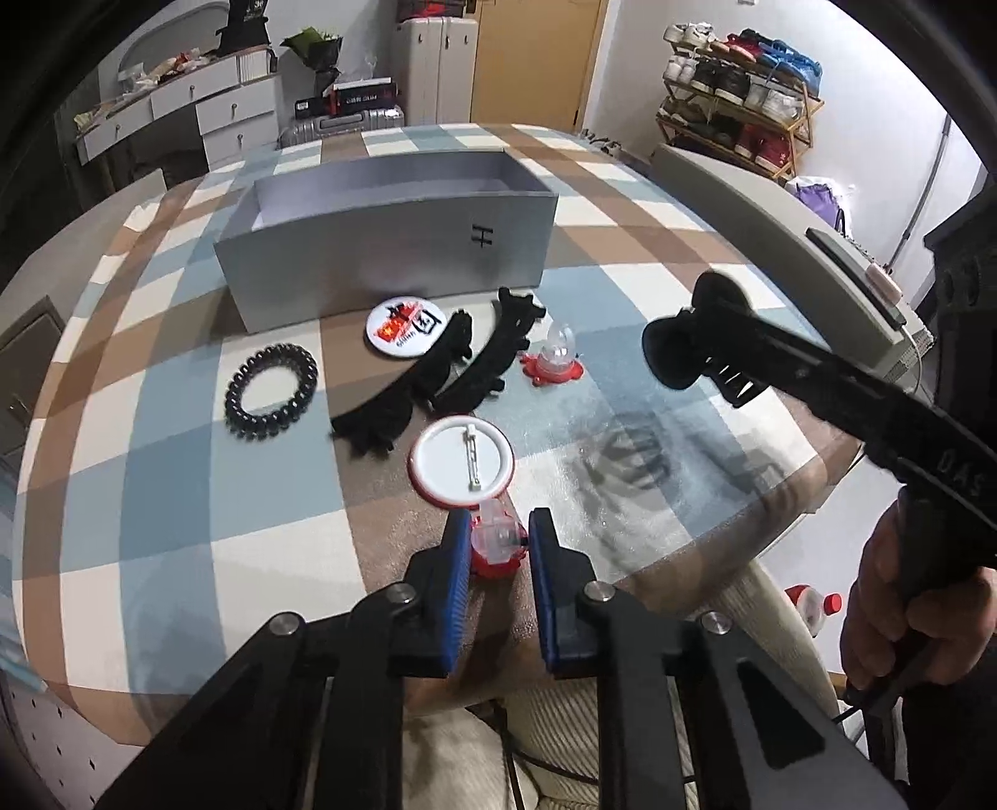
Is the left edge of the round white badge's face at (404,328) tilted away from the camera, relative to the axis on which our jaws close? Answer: No
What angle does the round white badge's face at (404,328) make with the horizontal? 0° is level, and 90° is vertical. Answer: 6 degrees
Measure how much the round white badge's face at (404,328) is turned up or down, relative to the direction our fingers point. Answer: 44 degrees up
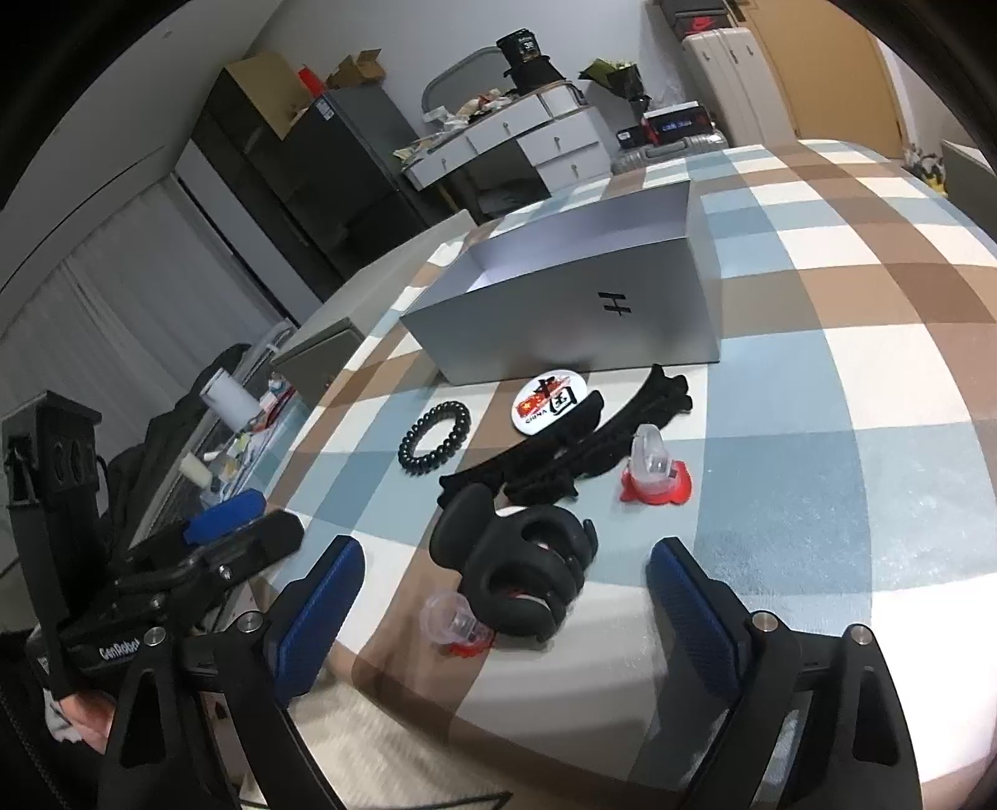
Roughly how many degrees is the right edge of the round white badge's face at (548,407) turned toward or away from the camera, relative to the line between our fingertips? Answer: 29 degrees toward the camera
